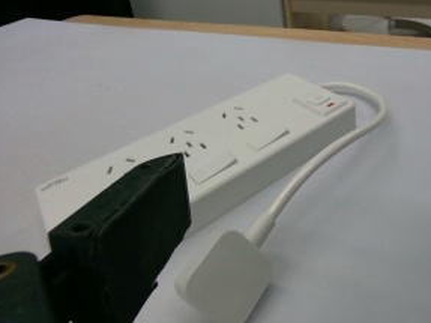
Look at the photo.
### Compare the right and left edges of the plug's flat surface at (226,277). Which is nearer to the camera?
left

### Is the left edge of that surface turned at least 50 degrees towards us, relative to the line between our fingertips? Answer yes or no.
no

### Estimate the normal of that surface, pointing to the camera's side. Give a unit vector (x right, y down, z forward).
[0.35, -0.08, -0.93]

